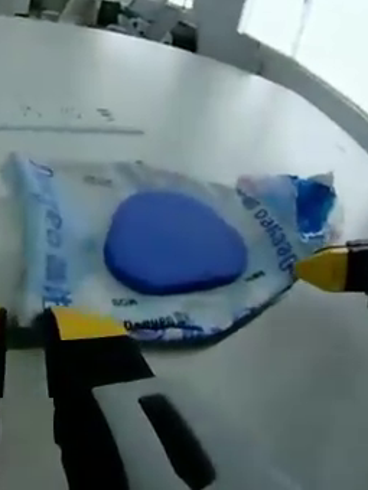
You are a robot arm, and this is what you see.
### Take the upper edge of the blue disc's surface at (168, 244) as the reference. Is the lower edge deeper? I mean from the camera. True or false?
false

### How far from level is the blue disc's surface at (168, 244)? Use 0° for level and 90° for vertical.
5 deg

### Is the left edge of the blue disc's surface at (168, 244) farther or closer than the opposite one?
closer

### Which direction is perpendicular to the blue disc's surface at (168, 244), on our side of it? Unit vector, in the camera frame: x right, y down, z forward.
[0.46, -0.52, -0.72]

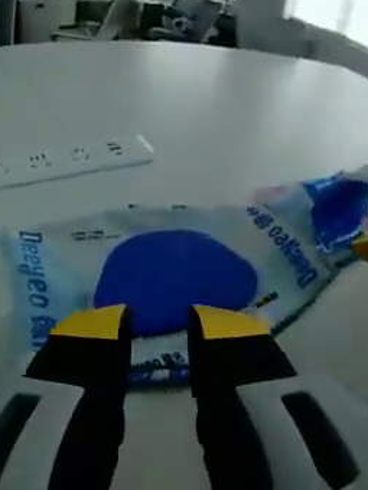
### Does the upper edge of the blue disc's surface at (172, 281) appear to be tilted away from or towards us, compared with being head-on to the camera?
away

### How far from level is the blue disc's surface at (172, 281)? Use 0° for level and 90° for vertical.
3 deg

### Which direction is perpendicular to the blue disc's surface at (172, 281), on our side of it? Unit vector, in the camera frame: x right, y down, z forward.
[0.18, -0.61, -0.77]

